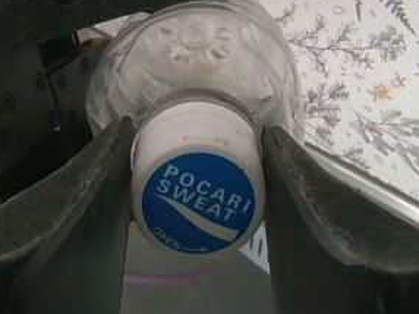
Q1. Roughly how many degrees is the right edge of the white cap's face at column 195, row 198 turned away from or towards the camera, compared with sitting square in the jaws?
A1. away from the camera by 2°

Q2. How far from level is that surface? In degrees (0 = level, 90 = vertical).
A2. 52°

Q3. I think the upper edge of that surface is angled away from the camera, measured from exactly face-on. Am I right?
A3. no

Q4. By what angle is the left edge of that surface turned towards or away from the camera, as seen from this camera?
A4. towards the camera by 1°

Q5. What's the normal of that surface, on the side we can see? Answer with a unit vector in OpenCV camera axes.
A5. [0.03, 0.38, -0.92]

